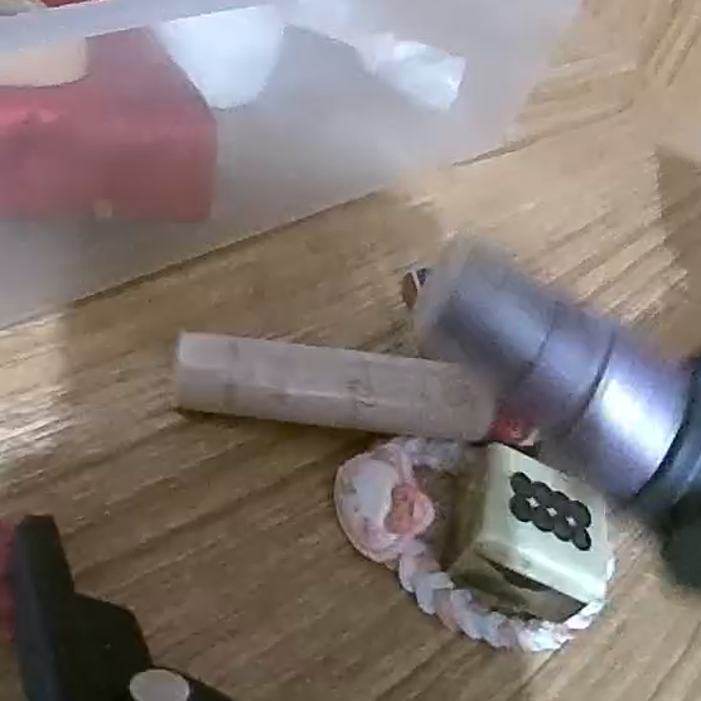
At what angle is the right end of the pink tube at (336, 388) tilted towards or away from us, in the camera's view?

18 deg away from us

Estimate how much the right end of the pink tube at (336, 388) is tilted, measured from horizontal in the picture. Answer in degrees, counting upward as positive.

-7

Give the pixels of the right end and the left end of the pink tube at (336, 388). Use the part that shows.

(497, 408) and (173, 367)

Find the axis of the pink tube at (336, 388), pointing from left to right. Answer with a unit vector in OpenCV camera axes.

[0.95, 0.12, 0.30]

